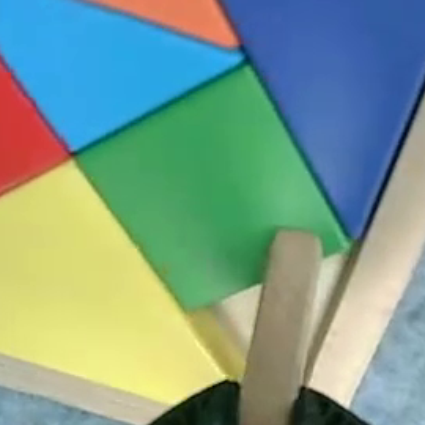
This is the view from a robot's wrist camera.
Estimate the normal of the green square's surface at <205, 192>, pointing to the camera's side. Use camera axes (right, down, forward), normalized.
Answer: (-0.22, 0.47, -0.85)
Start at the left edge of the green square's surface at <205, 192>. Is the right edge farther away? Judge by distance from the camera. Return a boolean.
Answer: False
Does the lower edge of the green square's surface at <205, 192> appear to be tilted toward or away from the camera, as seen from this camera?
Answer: Away
